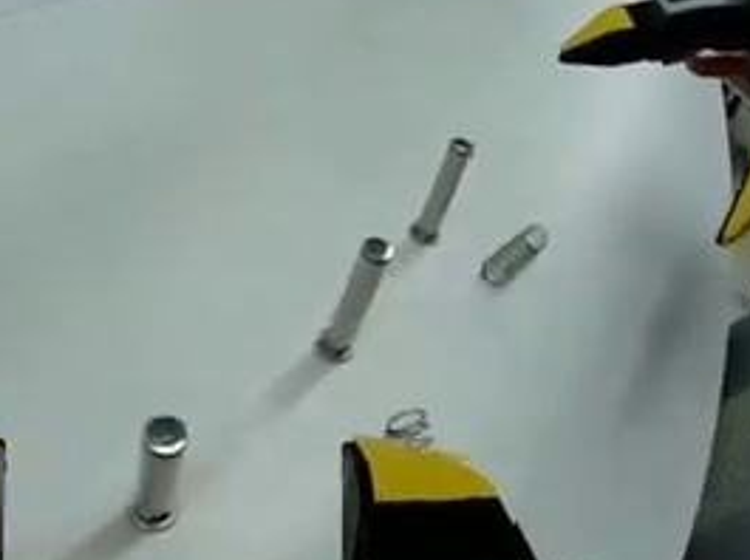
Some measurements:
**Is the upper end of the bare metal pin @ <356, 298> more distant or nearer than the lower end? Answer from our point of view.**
Nearer.

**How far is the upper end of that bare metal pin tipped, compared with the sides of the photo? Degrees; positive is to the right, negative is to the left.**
23

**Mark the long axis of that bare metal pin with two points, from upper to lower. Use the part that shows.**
<381, 238> and <329, 358>

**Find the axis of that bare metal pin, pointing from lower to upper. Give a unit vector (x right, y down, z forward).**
(0.30, -0.69, -0.65)

